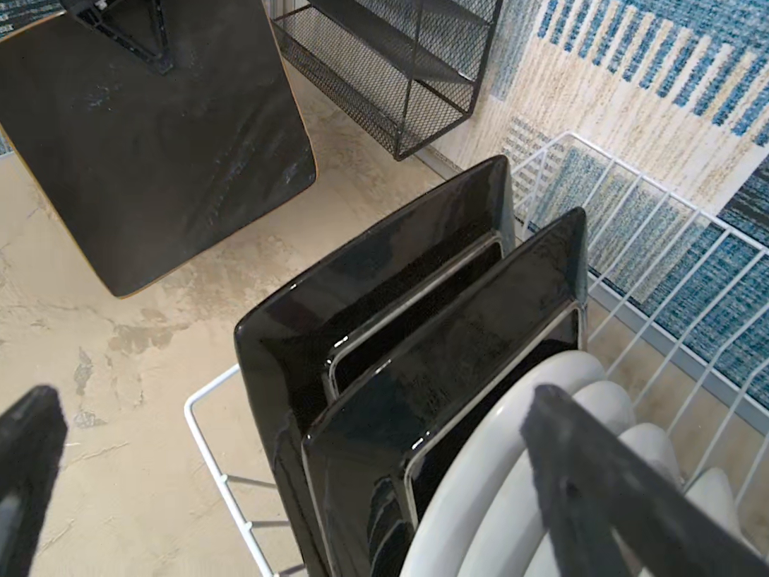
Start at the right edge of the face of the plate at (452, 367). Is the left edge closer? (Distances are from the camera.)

Yes.

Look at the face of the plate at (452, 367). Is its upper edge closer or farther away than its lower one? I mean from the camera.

Closer.

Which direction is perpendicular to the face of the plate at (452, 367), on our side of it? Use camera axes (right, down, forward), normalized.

x=0.60, y=0.17, z=-0.79

